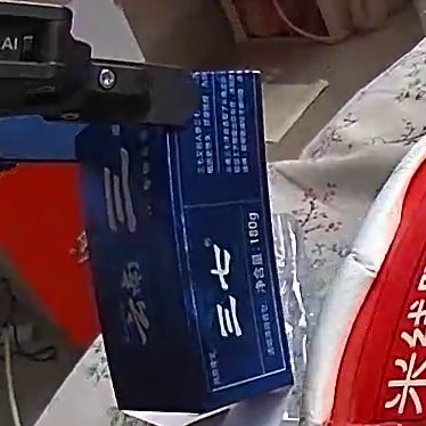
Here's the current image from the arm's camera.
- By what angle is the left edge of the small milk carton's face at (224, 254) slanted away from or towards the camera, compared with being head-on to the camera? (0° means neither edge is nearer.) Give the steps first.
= Normal (right, down, forward): x=0.45, y=-0.14, z=-0.88
Result: 28 degrees towards the camera.
